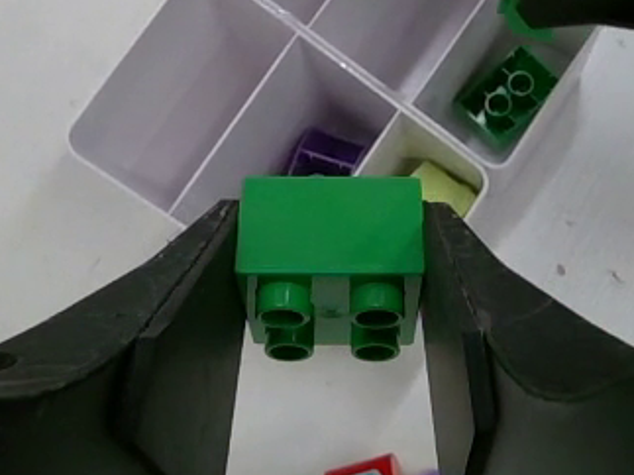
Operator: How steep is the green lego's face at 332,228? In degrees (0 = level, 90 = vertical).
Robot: 19°.
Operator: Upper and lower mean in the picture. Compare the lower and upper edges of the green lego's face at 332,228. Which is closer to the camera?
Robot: Lower.
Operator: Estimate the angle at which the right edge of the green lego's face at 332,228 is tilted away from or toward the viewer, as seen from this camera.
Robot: 2° toward.
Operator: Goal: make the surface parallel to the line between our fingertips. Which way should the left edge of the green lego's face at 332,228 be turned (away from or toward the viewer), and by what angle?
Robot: 0°.
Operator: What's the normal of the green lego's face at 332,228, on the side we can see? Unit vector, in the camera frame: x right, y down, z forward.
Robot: x=-0.05, y=-0.45, z=-0.89
